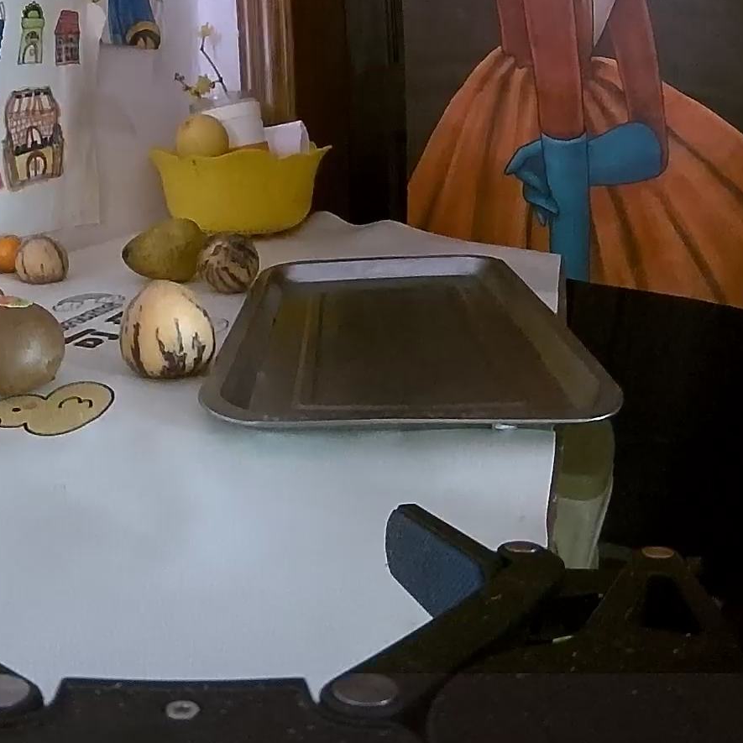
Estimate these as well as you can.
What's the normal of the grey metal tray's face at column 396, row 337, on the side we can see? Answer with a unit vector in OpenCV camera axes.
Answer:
(0.01, -0.92, -0.40)
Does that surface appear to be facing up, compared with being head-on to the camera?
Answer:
yes
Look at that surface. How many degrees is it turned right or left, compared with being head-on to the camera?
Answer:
2 deg right
